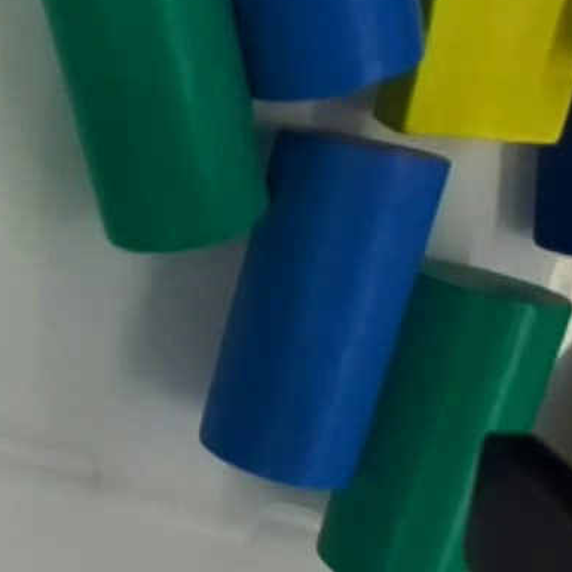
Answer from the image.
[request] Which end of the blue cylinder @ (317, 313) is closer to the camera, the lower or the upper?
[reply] The upper end
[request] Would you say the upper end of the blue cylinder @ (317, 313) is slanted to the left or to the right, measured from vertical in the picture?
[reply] To the right
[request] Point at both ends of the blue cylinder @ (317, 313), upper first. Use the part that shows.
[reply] (360, 138) and (276, 481)
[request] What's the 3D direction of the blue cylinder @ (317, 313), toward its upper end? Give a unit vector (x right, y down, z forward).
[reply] (0.21, -0.97, -0.15)
